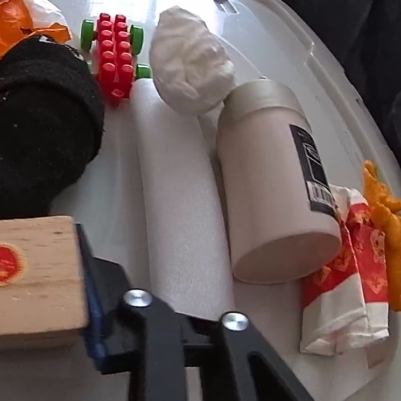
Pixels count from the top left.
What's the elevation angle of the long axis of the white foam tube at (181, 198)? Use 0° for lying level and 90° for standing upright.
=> 1°.
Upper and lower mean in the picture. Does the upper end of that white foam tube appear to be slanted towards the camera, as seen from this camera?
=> No.
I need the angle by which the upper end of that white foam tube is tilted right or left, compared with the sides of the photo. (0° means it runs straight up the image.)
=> 11° left.
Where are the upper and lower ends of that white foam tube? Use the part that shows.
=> (149, 76) and (197, 323)
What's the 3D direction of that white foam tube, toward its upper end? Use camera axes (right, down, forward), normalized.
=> x=-0.22, y=-0.87, z=0.44
